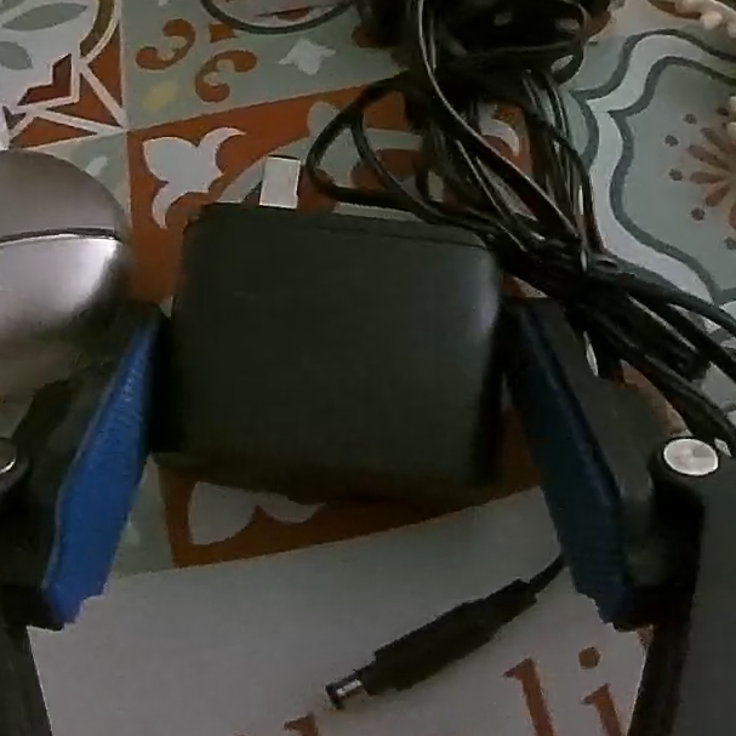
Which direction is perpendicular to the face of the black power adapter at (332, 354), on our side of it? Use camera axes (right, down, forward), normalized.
(0.03, -0.19, -0.98)
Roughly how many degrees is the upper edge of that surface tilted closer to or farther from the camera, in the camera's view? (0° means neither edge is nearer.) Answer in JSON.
{"direction": "farther", "degrees": 12}
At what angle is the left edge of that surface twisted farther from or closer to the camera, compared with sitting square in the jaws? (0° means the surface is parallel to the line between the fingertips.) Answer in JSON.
{"direction": "farther", "degrees": 1}
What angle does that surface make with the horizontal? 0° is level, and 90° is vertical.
11 degrees
